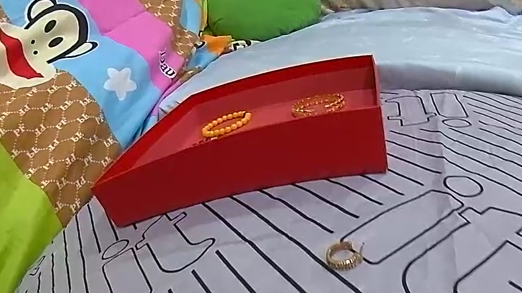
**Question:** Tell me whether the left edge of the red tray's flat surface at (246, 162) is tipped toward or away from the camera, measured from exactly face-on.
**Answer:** Away from the camera.

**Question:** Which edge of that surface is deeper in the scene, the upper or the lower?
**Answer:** The lower edge.

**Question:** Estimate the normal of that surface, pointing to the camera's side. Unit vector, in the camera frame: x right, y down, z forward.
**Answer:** x=-0.20, y=0.45, z=-0.87

